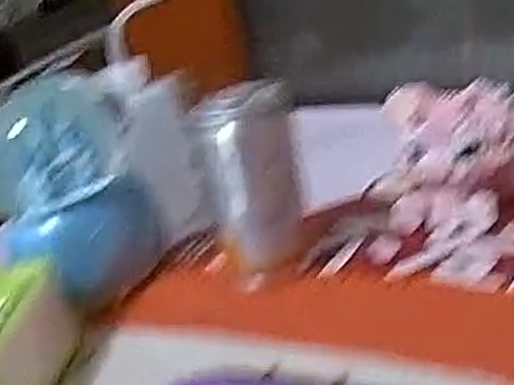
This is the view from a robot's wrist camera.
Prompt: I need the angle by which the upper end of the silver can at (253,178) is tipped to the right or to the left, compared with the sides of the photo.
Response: To the left by 10 degrees

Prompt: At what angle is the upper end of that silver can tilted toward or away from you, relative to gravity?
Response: Away from me by 8 degrees

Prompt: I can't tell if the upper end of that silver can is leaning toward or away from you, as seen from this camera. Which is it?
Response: Toward me

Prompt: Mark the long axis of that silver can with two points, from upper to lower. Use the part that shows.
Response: (238,84) and (271,272)

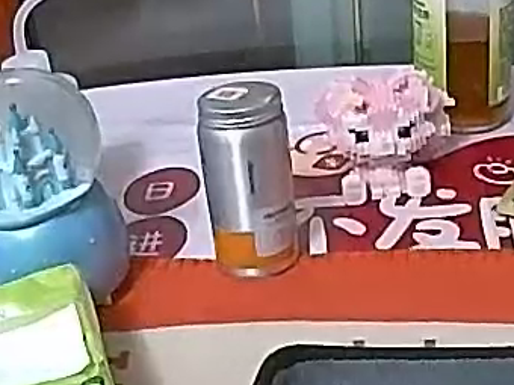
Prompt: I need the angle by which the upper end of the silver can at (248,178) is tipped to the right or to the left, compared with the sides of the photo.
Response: To the left by 10 degrees

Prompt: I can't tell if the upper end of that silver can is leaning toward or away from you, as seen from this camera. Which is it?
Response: Toward me

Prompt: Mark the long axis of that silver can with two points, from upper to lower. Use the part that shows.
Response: (231,81) and (265,275)

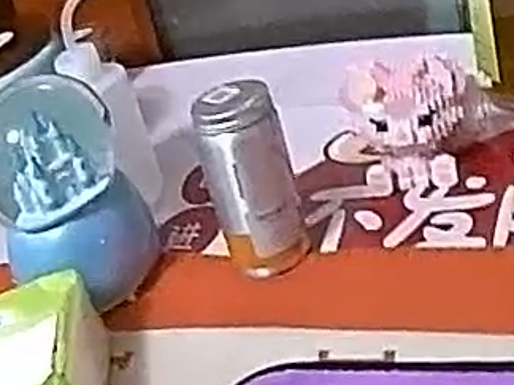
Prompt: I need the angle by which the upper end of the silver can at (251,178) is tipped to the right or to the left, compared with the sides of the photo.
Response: To the left by 14 degrees

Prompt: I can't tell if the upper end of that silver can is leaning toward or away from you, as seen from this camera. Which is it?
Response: Toward me

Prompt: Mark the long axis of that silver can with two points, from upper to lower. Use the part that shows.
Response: (229,81) and (276,274)

